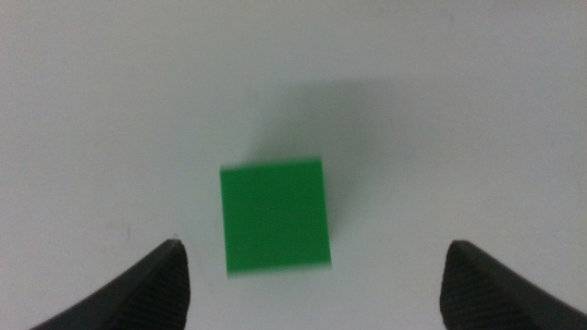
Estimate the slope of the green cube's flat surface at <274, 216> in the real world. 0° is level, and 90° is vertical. 3°
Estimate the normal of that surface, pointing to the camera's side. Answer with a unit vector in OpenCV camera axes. (0.03, -0.14, -0.99)
